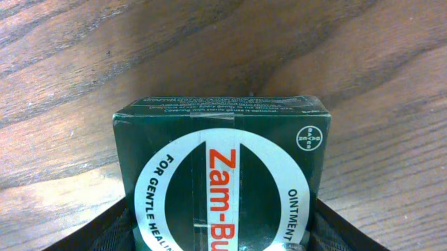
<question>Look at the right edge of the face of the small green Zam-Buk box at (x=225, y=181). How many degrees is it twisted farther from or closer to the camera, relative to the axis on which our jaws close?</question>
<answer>closer to the camera by 1°</answer>
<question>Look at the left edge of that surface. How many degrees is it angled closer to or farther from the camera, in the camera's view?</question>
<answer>0°</answer>
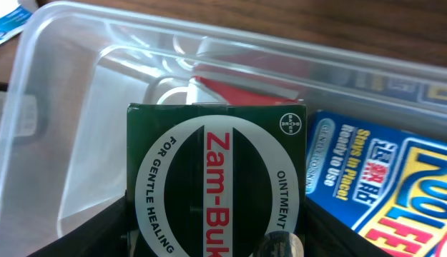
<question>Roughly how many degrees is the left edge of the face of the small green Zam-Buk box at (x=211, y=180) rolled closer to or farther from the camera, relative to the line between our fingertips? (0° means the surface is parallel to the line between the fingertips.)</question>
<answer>closer to the camera by 1°</answer>
